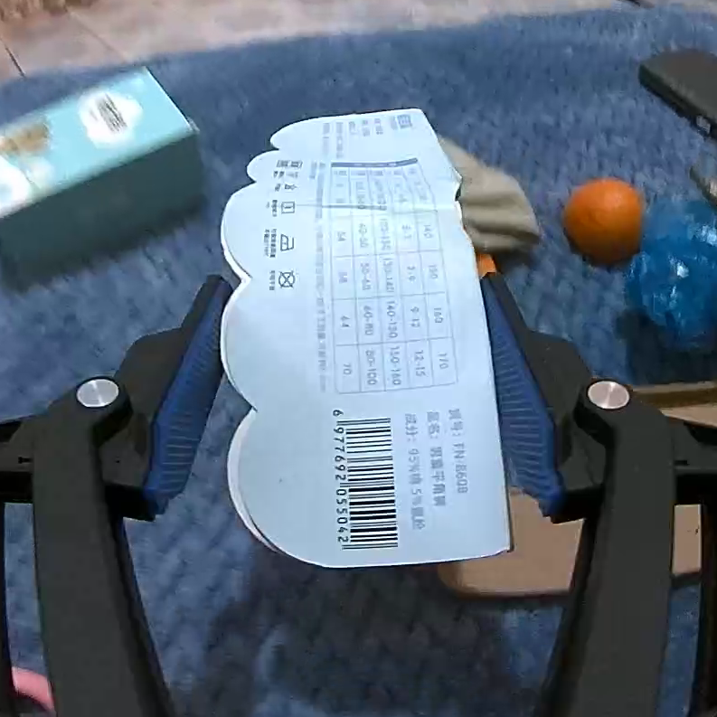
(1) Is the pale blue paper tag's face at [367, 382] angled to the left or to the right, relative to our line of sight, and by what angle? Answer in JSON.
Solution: {"direction": "left", "degrees": 4}
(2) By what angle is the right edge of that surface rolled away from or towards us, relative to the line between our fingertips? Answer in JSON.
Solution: {"direction": "towards", "degrees": 7}
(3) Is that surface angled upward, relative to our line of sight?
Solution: Yes
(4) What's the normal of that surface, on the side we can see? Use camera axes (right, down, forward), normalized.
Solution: x=-0.09, y=-0.25, z=-0.96
